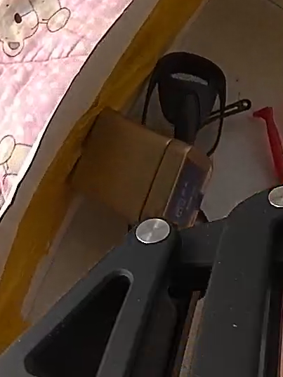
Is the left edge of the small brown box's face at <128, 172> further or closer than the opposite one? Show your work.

Normal (right, down, forward): x=-0.37, y=-0.11, z=-0.92
Result: further

